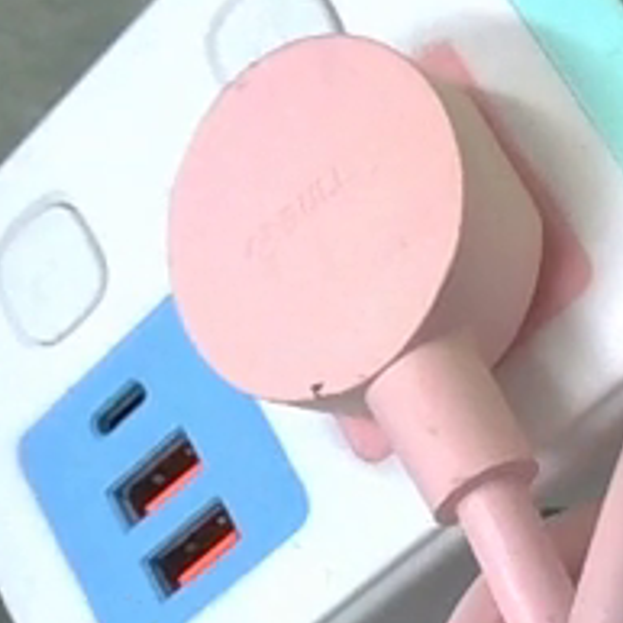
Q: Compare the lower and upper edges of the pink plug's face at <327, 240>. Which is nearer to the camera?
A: The lower edge.
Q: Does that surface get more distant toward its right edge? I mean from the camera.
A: No.
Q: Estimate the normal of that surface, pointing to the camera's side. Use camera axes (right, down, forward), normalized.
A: [-0.55, -0.18, -0.81]
